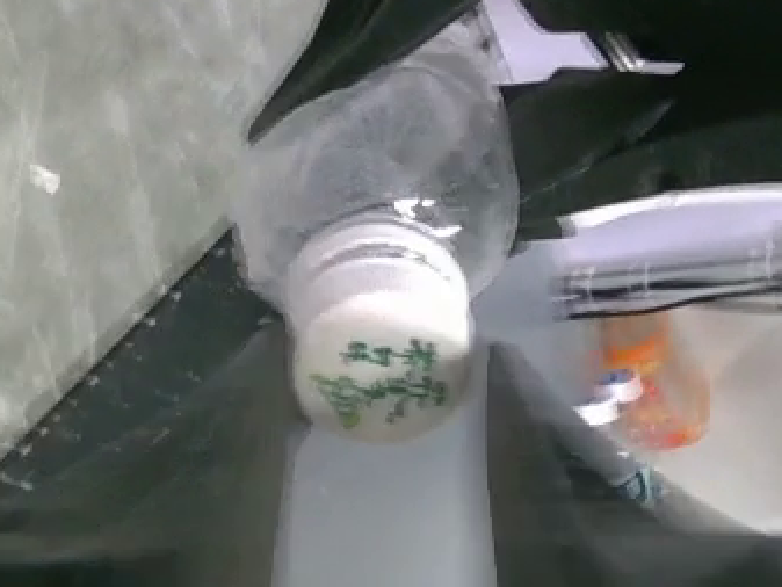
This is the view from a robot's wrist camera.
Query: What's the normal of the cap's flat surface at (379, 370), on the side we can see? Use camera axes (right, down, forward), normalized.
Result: (0.03, 0.41, -0.91)
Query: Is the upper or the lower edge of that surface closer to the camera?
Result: upper
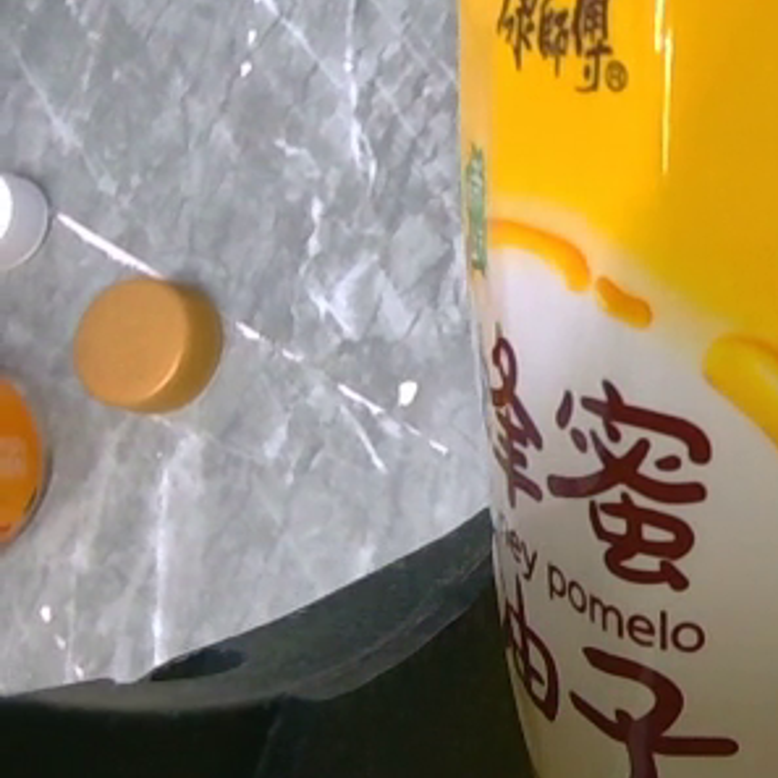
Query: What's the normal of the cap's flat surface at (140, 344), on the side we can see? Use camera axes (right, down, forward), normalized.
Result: (-0.52, -0.13, -0.85)
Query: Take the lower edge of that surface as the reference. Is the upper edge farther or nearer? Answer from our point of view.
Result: farther
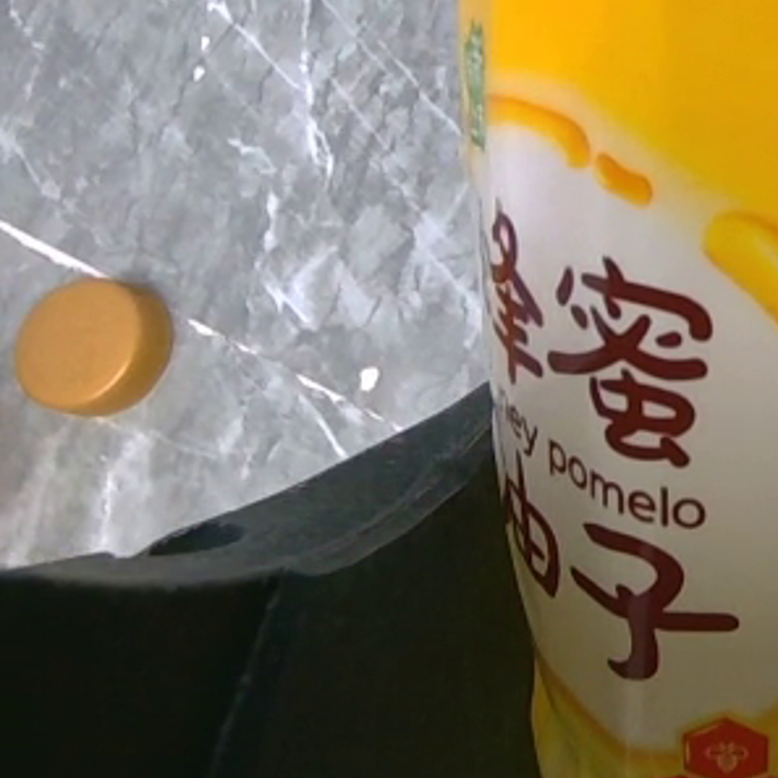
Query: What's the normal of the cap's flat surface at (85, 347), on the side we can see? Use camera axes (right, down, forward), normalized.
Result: (-0.43, -0.13, -0.89)
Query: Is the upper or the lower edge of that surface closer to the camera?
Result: lower
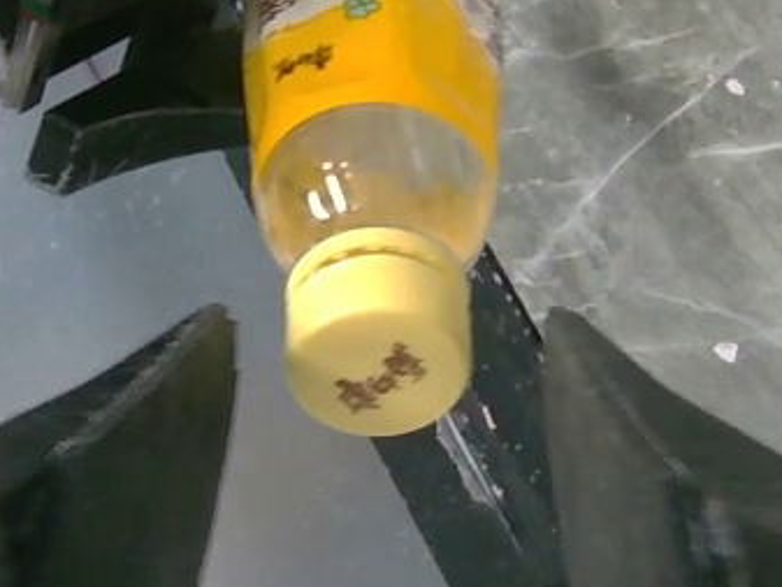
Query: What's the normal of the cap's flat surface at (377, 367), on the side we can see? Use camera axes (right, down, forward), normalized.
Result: (-0.01, 0.59, -0.81)
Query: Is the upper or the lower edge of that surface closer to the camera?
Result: upper
